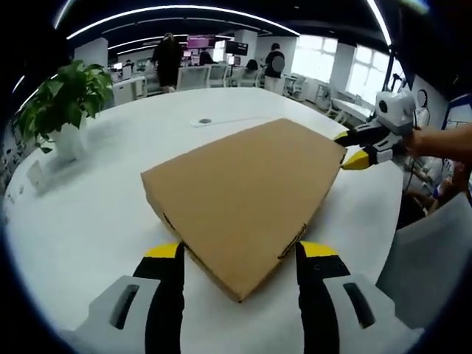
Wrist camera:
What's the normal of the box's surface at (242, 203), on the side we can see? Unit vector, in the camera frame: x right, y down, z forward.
x=0.08, y=-0.71, z=-0.70
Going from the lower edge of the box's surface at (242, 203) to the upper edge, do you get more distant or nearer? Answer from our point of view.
More distant.
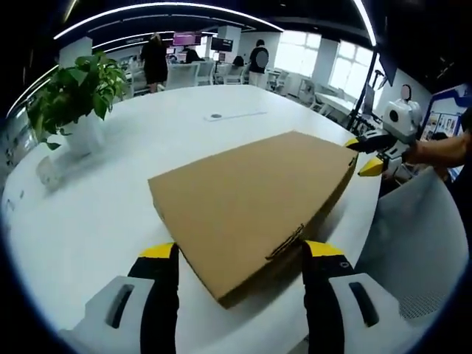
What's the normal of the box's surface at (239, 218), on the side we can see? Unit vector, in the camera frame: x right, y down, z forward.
x=-0.05, y=-0.80, z=-0.60
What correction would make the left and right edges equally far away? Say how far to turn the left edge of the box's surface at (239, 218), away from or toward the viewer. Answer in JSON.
{"turn": "toward", "degrees": 3}
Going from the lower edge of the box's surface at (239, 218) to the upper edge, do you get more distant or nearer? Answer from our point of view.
More distant.
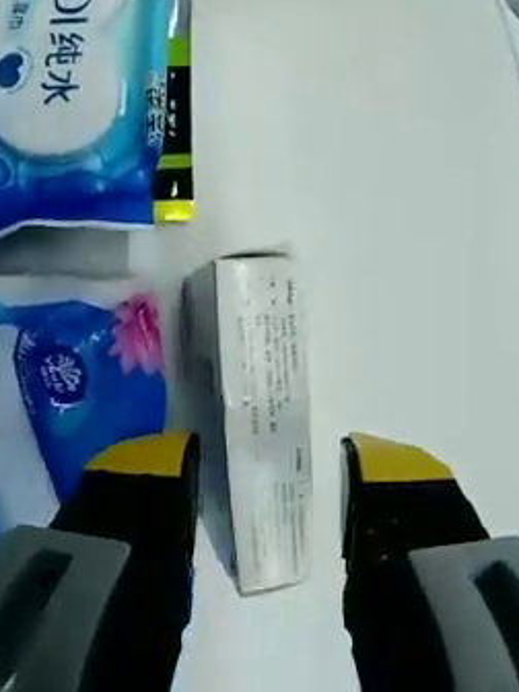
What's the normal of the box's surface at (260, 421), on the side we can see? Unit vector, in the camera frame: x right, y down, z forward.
x=0.34, y=0.11, z=-0.93
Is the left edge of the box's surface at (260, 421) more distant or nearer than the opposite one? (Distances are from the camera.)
Nearer.
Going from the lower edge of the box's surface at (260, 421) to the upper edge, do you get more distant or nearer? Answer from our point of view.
Nearer.
